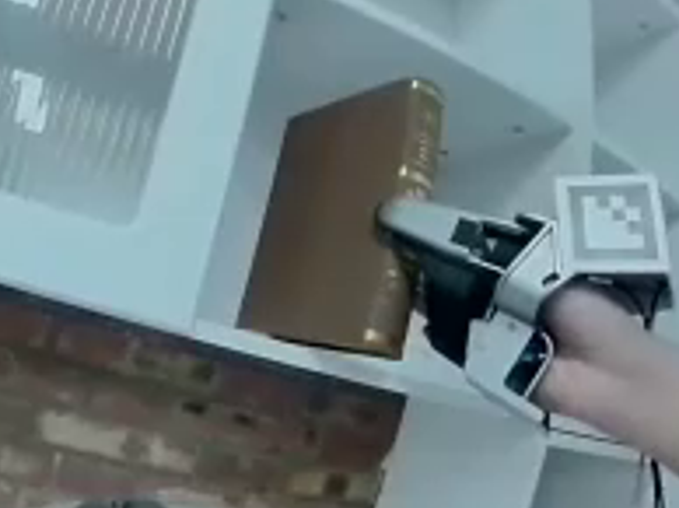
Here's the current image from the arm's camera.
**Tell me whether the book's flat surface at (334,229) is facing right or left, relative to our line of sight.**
Left

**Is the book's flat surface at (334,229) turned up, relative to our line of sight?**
Yes

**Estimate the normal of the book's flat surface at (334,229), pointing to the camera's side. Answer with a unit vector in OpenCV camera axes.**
[-0.62, -0.31, -0.72]

